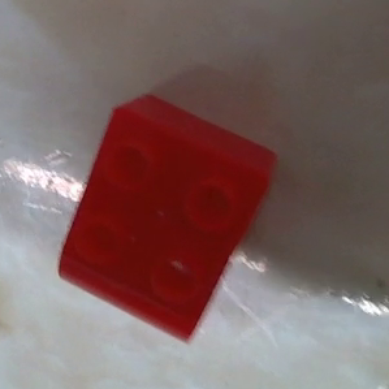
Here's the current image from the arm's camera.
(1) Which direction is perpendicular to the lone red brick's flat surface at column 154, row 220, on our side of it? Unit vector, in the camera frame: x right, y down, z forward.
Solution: x=-0.20, y=0.28, z=-0.94
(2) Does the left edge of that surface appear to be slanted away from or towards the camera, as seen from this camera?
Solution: Away
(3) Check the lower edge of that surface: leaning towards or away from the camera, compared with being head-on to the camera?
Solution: Away
